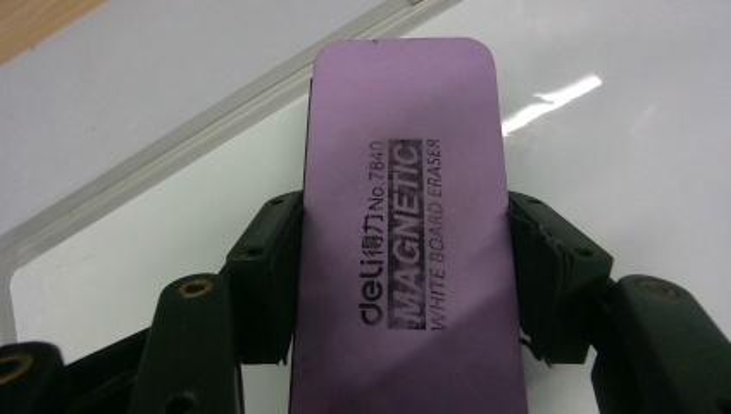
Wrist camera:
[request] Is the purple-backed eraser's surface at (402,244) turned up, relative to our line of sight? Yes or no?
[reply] Yes
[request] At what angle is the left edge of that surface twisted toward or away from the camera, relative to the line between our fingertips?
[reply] Away by 3°
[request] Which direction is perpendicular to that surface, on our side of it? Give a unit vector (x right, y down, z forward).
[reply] [-0.06, -0.27, -0.96]
